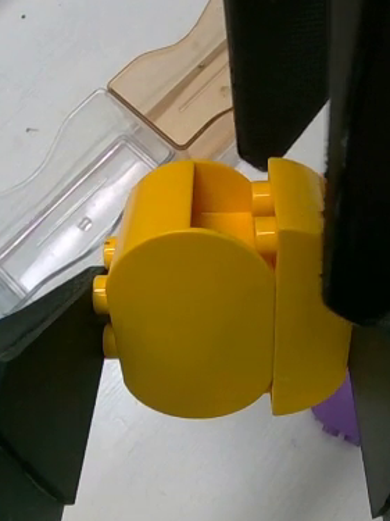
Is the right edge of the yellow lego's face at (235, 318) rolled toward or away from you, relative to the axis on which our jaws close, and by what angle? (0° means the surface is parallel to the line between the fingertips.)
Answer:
Away from me by 4 degrees.
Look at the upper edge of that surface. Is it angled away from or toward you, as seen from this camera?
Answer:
Toward me.
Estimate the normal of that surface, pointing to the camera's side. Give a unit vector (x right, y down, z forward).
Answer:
(-0.02, 0.58, -0.81)
